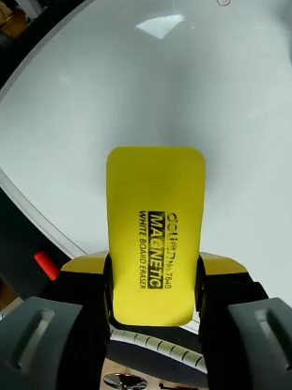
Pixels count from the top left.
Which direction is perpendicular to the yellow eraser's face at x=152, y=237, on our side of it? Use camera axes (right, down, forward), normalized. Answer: x=-0.05, y=0.09, z=-1.00
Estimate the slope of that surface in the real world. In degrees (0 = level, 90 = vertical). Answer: 1°
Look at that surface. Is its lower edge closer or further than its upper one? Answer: Further
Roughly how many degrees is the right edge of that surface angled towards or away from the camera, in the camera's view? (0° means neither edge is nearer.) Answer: 1° towards
